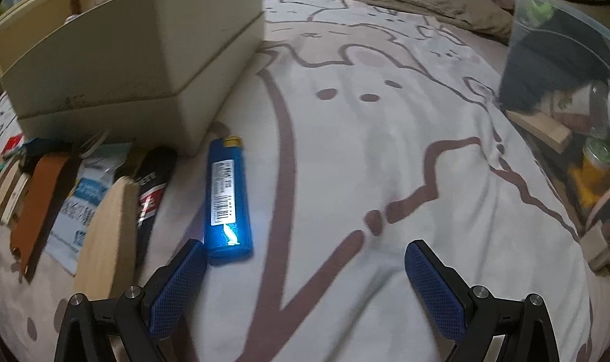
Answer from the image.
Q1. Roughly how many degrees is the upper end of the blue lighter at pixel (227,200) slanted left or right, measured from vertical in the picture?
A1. 1° left.

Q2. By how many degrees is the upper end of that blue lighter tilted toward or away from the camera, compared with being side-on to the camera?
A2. 37° away from the camera.

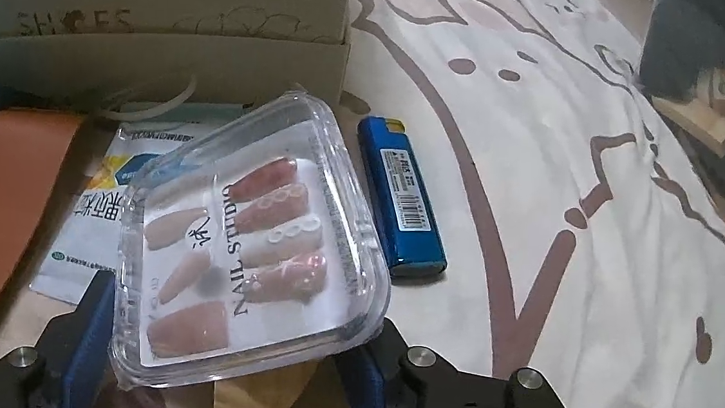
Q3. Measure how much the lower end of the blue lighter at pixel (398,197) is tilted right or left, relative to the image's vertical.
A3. 16° right.

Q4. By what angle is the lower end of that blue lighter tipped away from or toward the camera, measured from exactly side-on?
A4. 40° toward the camera.

